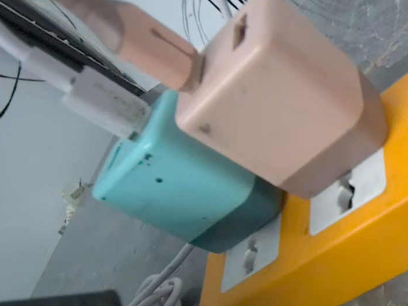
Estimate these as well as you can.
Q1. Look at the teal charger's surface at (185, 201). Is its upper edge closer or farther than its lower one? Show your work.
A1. Normal (right, down, forward): x=-0.21, y=0.68, z=-0.70
Result: Closer.

